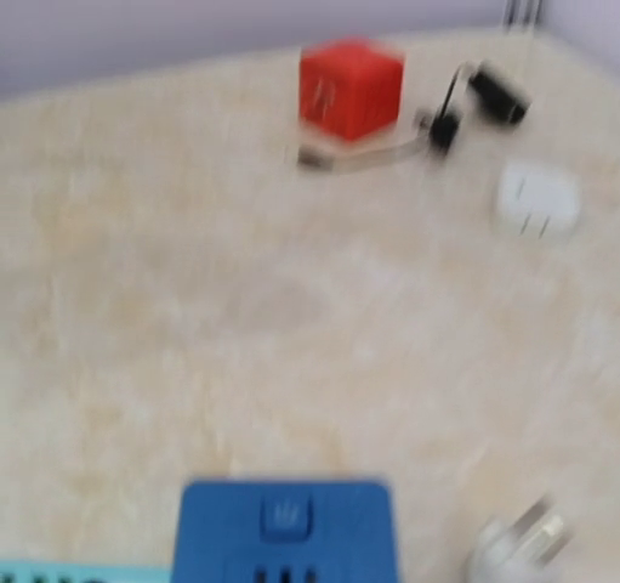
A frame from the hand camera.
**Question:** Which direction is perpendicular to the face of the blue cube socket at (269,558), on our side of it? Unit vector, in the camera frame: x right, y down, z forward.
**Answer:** (0.04, -0.73, -0.68)

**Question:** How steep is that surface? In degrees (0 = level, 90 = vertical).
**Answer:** 2 degrees

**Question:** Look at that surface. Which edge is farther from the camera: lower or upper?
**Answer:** upper

